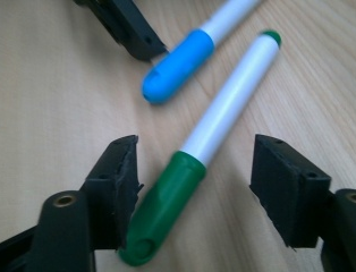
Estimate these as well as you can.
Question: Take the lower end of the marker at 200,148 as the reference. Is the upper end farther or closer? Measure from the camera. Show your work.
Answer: Ends: upper 274,31; lower 126,262
Axis, lower to upper (right, down, forward): (0.53, -0.77, 0.35)
Result: farther

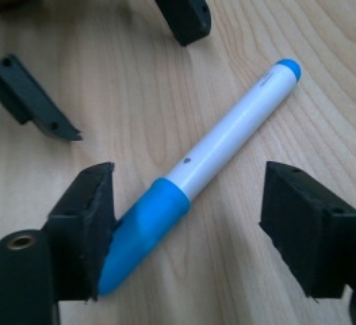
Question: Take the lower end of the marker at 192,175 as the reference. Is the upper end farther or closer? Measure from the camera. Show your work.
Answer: Ends: upper 295,62; lower 91,285
Axis, lower to upper (right, down, forward): (0.64, -0.67, 0.38)
Result: farther

